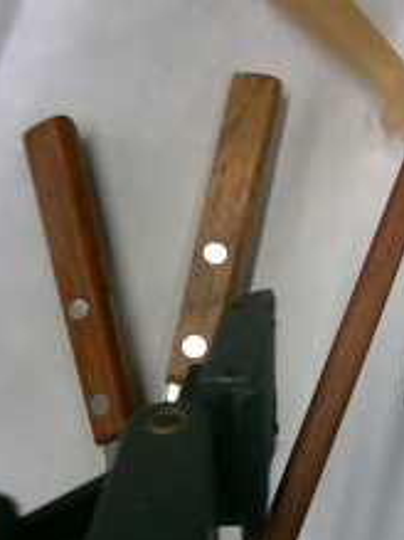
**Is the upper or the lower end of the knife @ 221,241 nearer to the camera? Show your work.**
Ends: upper 266,75; lower 179,402
Axis, lower to upper (right, down, forward): (0.25, -0.93, 0.25)
Result: lower

